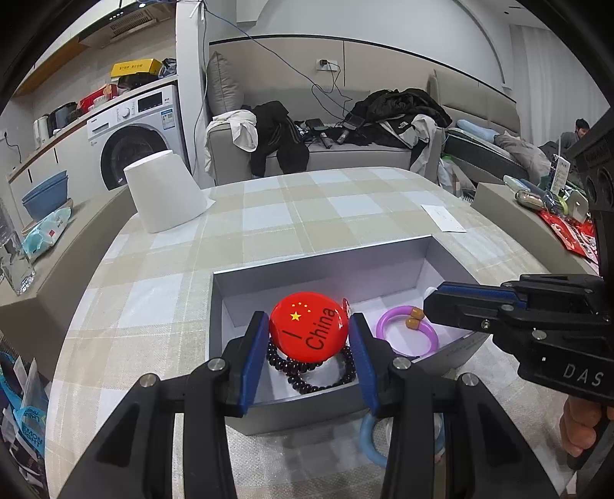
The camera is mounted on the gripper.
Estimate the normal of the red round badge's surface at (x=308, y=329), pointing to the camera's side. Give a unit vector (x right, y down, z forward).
x=0.06, y=-0.66, z=-0.75

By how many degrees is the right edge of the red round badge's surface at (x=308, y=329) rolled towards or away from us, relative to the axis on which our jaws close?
away by 3°

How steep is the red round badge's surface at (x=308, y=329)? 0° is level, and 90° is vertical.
14°

